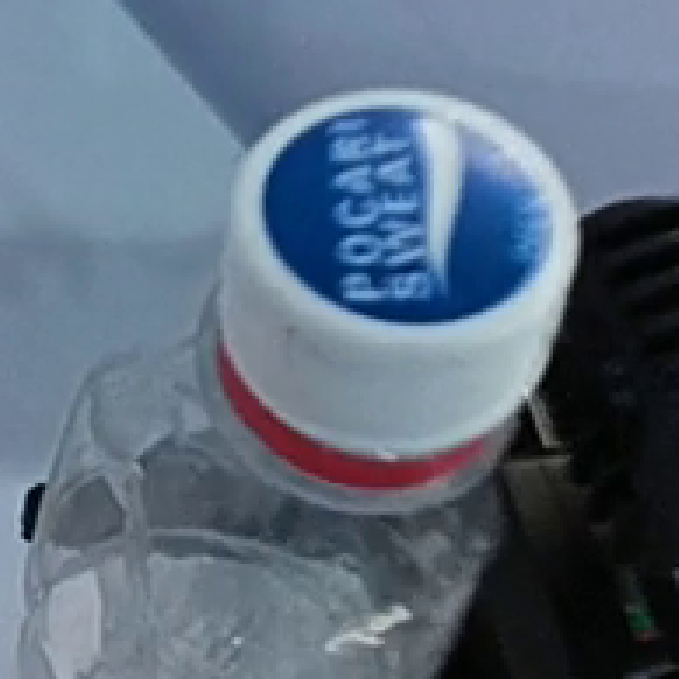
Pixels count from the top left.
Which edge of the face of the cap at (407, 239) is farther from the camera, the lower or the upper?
Upper
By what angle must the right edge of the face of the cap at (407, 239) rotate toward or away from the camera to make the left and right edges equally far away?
Turn it toward the camera by 3°
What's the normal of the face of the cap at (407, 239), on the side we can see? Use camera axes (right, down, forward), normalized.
(0.00, -0.48, -0.88)
